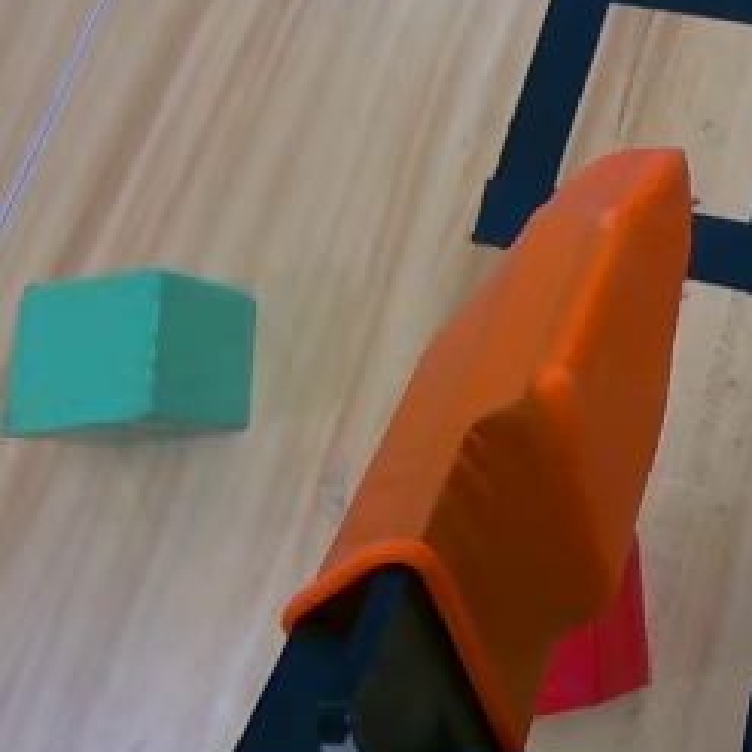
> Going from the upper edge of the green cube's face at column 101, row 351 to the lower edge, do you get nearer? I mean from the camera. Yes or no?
Yes.
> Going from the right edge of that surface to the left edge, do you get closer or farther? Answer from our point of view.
Farther.
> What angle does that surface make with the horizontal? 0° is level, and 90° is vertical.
1°.
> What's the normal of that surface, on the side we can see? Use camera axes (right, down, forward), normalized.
(-0.49, -0.12, -0.86)
